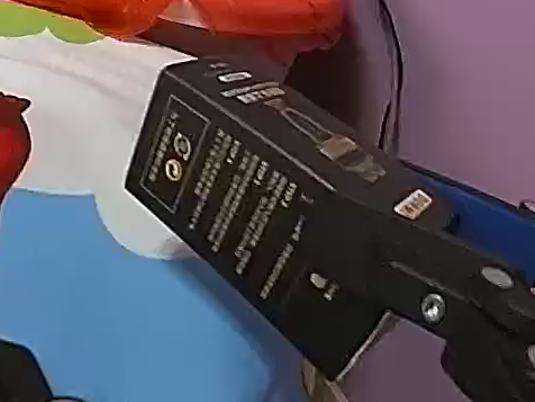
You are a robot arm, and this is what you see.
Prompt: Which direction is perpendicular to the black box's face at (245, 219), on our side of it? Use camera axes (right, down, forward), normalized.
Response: [-0.54, 0.20, -0.82]

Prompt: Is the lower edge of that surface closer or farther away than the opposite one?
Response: Farther away.

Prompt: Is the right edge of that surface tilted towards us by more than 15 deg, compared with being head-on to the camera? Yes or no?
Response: Yes.

